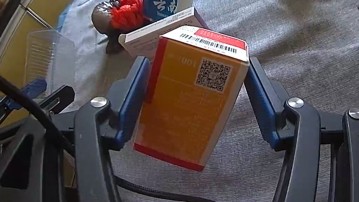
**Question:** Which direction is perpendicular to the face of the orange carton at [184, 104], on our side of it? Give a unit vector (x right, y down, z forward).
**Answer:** x=-0.22, y=0.39, z=-0.90

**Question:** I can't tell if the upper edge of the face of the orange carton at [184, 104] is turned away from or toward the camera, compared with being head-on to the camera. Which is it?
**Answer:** toward the camera

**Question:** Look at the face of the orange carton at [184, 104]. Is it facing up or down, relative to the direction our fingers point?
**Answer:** up

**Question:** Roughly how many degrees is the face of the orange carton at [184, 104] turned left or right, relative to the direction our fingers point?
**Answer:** 9 deg left

